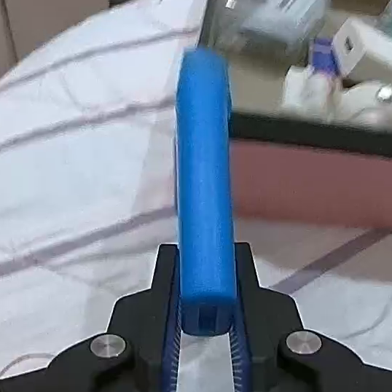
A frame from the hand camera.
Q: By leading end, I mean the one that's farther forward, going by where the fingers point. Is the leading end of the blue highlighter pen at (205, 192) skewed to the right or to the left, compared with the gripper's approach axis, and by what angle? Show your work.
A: Ends: upper (202, 46); lower (208, 337)
Axis, lower to upper (right, down, forward): x=-0.01, y=-0.84, z=0.54
Fingers: x=-0.01, y=-0.38, z=0.93
Result: 0°.
